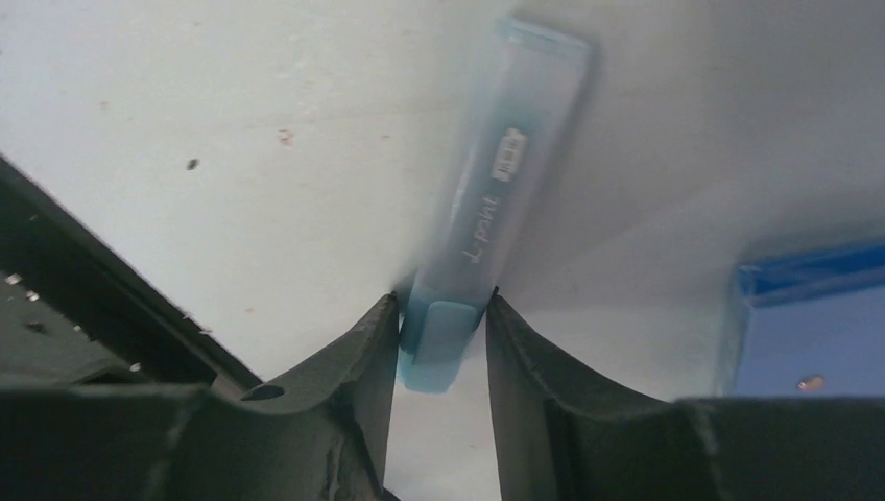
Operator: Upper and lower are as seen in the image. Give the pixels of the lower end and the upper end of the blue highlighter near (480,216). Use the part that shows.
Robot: (411,389) and (555,30)
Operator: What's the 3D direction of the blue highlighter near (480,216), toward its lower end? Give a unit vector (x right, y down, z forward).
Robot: x=-0.31, y=0.83, z=0.47
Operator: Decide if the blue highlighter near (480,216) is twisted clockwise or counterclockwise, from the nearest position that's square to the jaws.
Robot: CW
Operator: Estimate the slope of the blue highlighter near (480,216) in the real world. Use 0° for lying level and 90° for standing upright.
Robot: 6°
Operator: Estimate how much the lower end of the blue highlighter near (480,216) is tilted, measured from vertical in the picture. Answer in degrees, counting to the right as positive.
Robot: -22
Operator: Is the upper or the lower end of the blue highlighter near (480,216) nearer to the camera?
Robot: Upper
